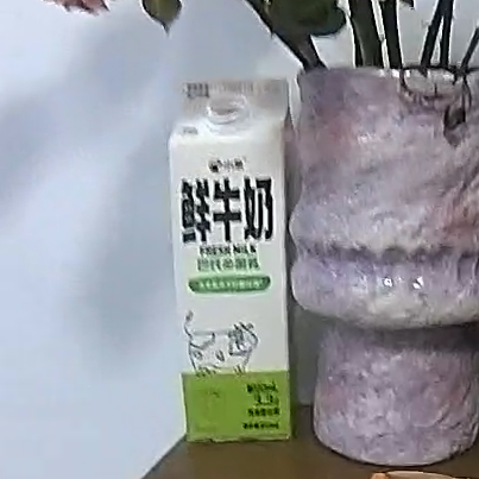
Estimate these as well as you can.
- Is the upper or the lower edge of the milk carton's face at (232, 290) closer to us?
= Upper.
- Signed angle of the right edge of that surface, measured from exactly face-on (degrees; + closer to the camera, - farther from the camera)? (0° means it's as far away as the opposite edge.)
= 9
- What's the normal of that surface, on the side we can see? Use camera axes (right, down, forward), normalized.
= [-0.15, 0.19, -0.97]
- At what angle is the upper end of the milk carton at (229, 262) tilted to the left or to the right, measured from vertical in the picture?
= Left by 3°.
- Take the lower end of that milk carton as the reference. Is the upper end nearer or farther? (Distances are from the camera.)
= Nearer.
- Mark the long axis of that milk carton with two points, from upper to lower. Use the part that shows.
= (223, 81) and (242, 443)
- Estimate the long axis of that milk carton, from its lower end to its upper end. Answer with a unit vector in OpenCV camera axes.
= [-0.06, -0.98, -0.17]
